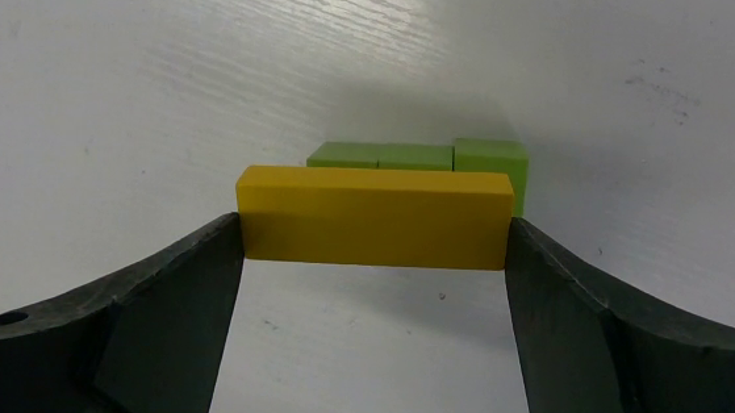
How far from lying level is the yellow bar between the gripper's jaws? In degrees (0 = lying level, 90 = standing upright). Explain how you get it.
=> Ends: right <512, 222>; left <234, 215>
Axis, left to right (right, down, forward): (0.99, 0.03, -0.13)
Up: (-0.17, 0.34, -0.92)
Result: 2°.
